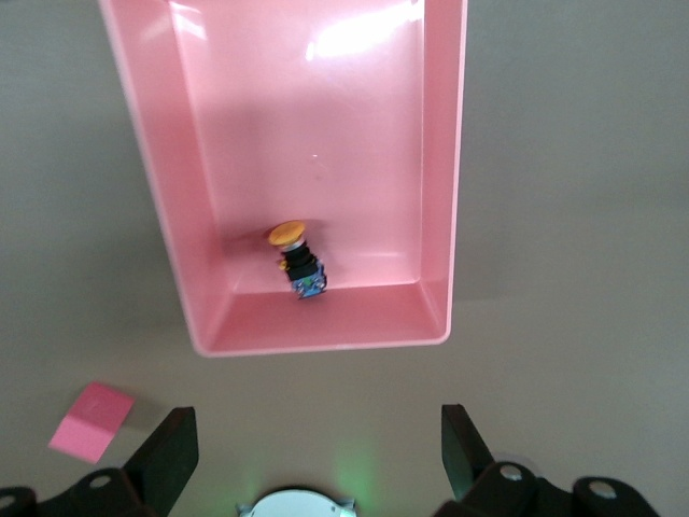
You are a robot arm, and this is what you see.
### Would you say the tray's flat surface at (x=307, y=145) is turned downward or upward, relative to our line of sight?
Down.

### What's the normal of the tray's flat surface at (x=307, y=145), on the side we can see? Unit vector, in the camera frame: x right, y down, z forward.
(-0.01, 0.44, -0.90)

